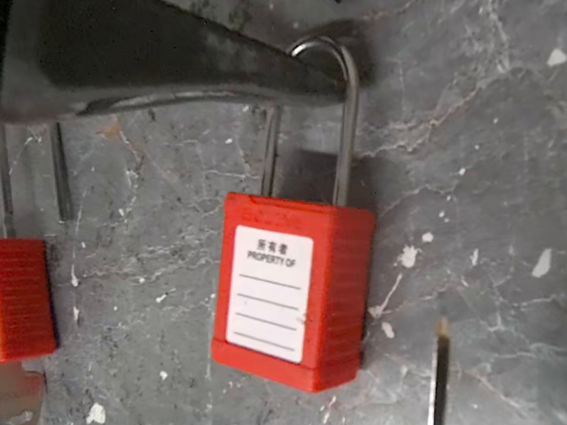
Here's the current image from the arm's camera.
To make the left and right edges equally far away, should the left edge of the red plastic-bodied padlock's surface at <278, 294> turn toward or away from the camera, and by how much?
Turn it toward the camera by 41°
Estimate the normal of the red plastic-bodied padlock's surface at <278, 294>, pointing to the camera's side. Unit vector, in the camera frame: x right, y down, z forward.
[-0.65, -0.02, -0.76]
